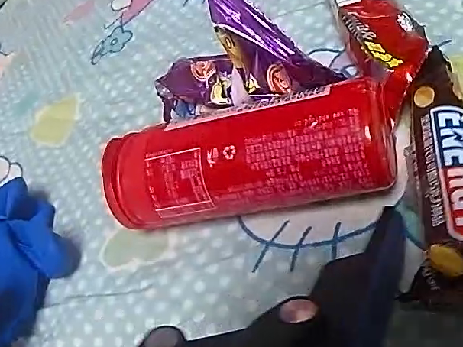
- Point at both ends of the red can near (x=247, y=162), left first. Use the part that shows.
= (x=103, y=189) and (x=394, y=135)
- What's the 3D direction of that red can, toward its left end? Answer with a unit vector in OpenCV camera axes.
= (-0.88, 0.16, 0.44)
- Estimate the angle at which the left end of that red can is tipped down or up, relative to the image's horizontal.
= down by 11 degrees
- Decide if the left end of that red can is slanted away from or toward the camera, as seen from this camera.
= away
